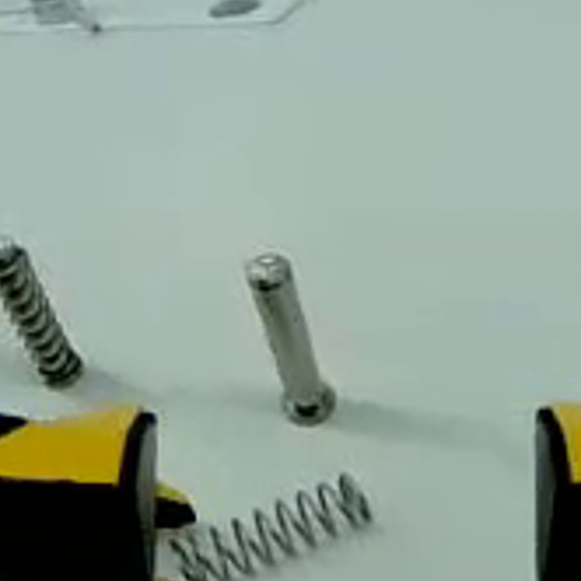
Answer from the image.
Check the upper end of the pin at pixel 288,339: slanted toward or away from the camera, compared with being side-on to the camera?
Toward.

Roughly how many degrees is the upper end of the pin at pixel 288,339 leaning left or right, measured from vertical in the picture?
17 deg left.

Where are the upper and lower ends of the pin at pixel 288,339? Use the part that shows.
263,253 and 315,424

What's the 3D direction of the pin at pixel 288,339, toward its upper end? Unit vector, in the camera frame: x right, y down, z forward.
x=-0.20, y=-0.73, z=-0.65

